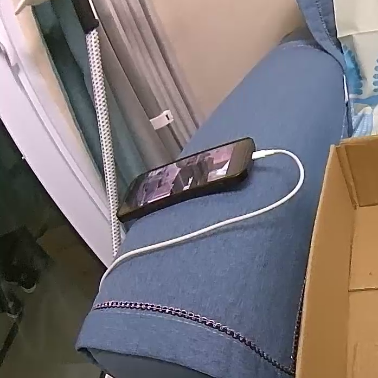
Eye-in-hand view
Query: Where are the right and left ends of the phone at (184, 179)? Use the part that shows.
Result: (257, 156) and (114, 207)
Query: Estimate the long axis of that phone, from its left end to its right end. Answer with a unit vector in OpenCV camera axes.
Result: [0.88, -0.26, -0.39]
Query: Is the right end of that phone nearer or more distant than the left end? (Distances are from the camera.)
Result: Nearer
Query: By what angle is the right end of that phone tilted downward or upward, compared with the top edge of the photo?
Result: Up by 20 degrees
